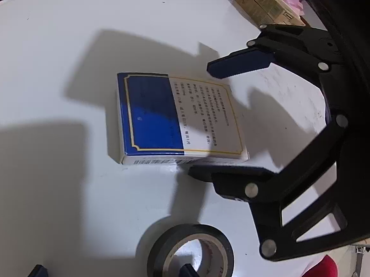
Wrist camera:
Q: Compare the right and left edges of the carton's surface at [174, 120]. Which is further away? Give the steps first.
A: Normal (right, down, forward): x=0.36, y=-0.38, z=-0.85
Result: the right edge
